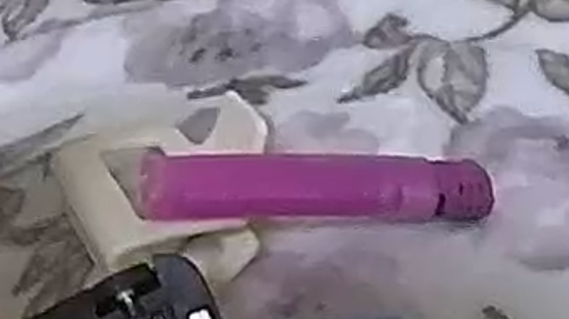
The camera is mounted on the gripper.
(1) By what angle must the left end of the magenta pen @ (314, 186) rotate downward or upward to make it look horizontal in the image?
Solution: 0 deg
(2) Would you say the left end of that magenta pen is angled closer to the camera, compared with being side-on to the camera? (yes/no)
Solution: yes
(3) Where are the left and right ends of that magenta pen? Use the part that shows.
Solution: (135, 191) and (494, 192)
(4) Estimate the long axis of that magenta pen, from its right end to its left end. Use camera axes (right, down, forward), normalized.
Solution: x=-0.98, y=-0.02, z=-0.20
